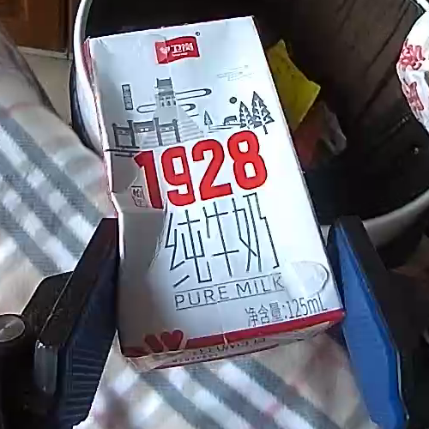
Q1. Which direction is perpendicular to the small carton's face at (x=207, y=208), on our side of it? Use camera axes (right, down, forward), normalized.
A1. x=0.03, y=-0.36, z=-0.93

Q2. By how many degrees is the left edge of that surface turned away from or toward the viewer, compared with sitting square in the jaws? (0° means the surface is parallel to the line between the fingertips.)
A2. 2 degrees toward

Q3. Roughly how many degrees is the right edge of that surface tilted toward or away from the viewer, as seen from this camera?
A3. 1 degree away

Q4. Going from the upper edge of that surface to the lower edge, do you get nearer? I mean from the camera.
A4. yes

